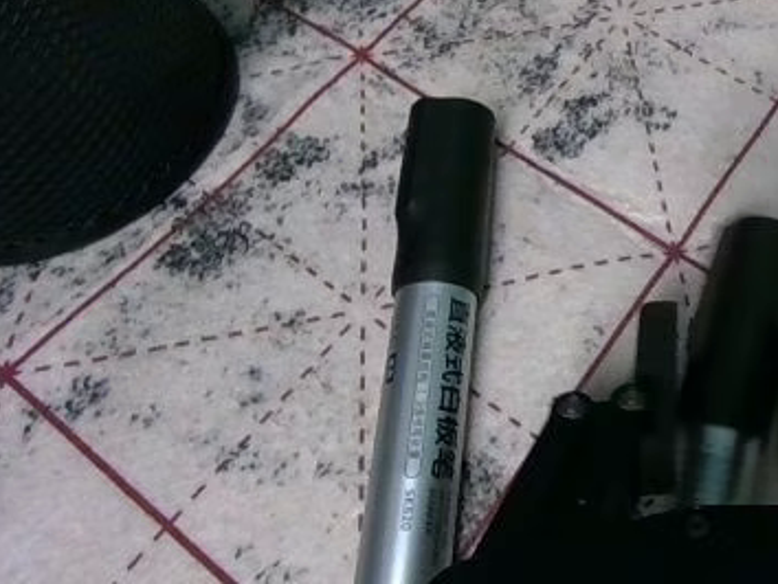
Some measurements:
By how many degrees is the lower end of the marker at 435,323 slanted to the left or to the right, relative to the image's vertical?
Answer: To the left by 5°.
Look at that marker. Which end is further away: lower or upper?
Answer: The upper end.
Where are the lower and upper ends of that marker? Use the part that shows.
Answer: 410,583 and 456,99
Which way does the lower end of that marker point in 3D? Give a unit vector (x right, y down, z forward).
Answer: (-0.08, 0.94, -0.32)
